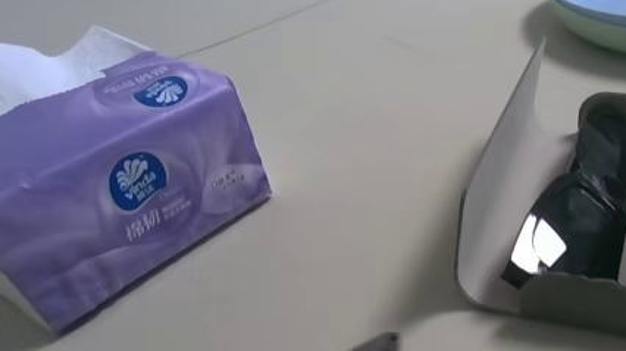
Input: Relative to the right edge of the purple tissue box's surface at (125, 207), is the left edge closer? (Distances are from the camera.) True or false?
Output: True.
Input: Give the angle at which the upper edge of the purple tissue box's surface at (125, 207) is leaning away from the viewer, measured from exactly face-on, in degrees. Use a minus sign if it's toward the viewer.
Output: -18
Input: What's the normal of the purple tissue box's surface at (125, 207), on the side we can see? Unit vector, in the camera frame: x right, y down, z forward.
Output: (0.69, 0.24, -0.68)
